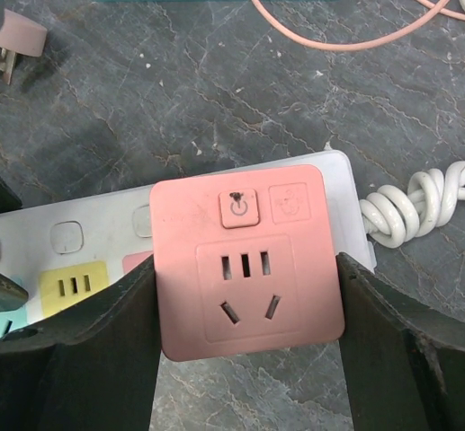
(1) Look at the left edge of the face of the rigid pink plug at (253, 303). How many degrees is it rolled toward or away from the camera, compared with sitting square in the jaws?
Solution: Toward by 3 degrees.
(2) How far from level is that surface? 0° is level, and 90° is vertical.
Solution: 4 degrees.
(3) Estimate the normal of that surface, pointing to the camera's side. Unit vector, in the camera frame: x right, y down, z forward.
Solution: x=-0.01, y=-0.14, z=-0.99
